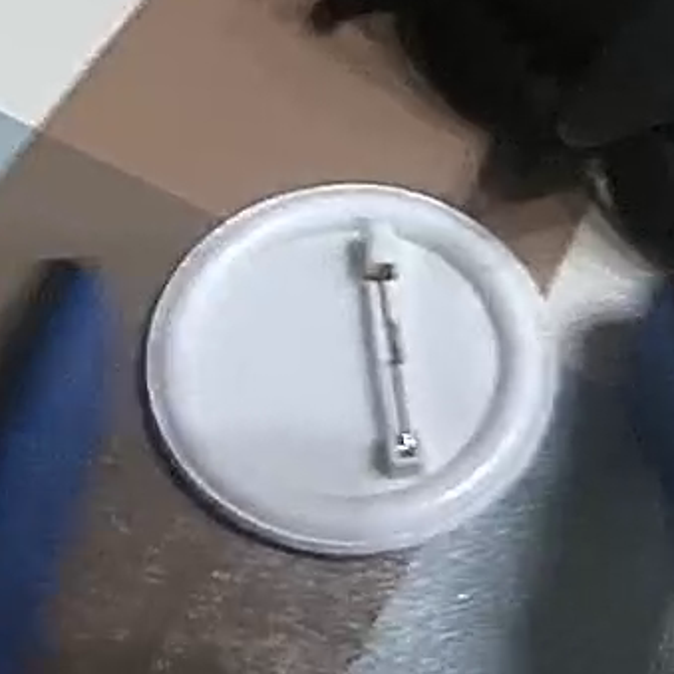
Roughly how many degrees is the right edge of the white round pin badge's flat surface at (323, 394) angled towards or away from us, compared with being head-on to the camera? Towards by 1°
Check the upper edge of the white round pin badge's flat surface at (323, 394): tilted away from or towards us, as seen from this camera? Away
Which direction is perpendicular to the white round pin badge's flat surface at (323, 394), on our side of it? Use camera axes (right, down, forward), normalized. (0.00, -0.44, -0.90)
